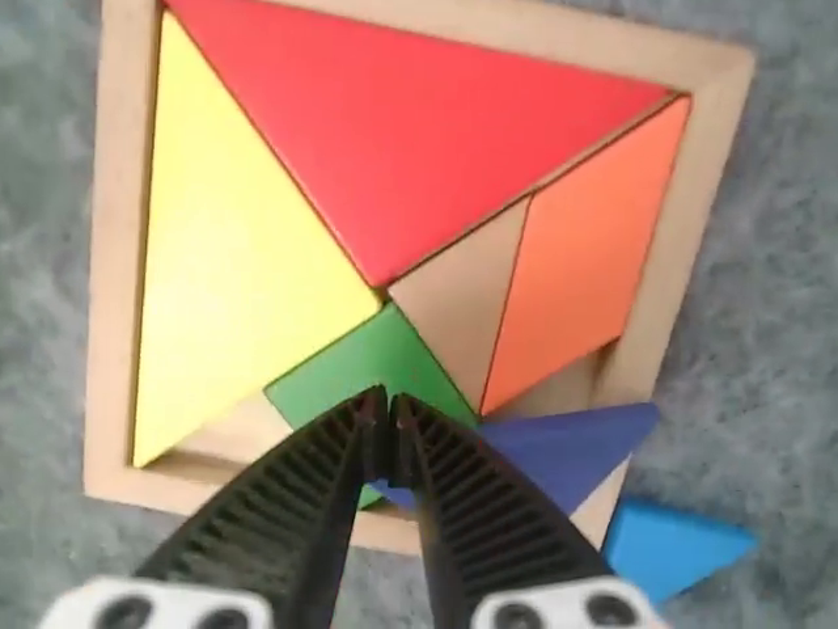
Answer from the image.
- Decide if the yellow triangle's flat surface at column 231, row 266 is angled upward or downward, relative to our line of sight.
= downward
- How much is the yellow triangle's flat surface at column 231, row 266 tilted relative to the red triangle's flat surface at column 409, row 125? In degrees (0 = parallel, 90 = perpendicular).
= 2°
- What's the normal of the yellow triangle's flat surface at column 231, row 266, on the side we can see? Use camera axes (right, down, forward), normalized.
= (-0.04, 0.28, -0.96)
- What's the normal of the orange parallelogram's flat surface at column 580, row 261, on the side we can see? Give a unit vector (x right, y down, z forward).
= (-0.02, 0.27, -0.96)
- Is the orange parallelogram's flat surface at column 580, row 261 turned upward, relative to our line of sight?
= no
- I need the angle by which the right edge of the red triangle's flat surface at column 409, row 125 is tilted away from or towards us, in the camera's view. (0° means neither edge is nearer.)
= 2° towards us
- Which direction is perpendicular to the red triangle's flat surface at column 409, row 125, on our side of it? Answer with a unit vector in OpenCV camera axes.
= (-0.01, 0.26, -0.97)
